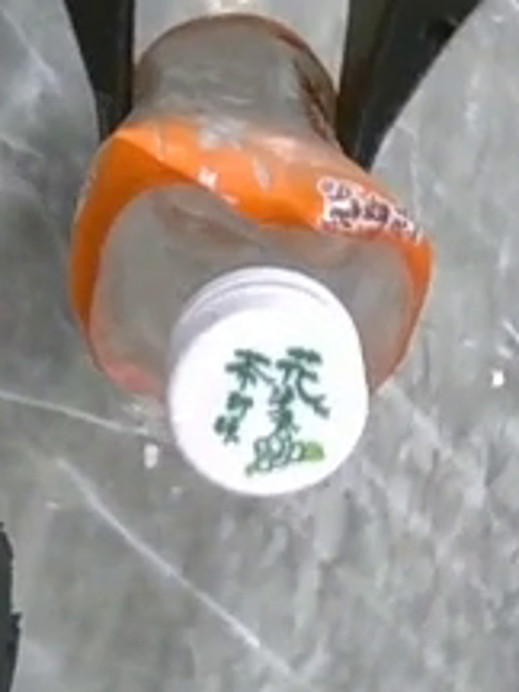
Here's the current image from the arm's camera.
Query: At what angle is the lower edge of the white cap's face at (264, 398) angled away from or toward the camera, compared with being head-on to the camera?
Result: 21° away
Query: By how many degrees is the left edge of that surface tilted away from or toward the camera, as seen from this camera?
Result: 5° toward
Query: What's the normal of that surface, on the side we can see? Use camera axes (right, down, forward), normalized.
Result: x=0.08, y=0.31, z=-0.95
